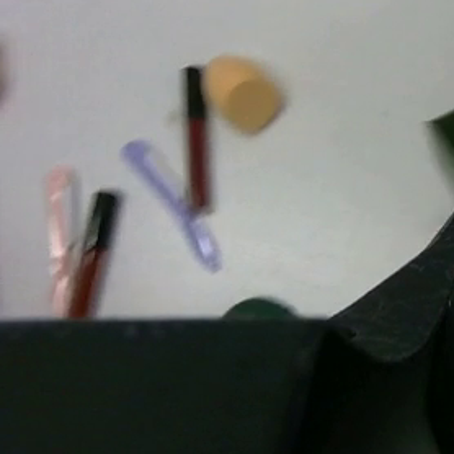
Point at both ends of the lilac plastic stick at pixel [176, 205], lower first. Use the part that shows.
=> [221, 267] and [130, 141]
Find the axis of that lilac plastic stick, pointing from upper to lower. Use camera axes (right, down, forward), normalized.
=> x=0.55, y=0.79, z=-0.27
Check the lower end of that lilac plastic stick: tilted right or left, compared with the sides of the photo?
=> right
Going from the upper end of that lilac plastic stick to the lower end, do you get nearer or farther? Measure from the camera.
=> nearer
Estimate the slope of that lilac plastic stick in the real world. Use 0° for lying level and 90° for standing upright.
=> 0 deg
